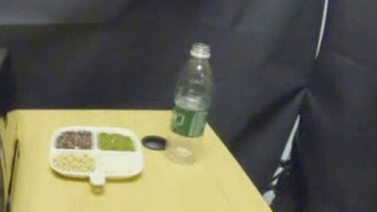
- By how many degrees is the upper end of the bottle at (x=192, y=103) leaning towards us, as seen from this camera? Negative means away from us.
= 12
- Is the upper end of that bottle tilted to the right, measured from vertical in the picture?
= Yes.
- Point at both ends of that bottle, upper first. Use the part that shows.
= (x=200, y=43) and (x=180, y=163)
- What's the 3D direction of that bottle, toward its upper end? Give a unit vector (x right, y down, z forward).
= (0.15, -0.96, -0.22)
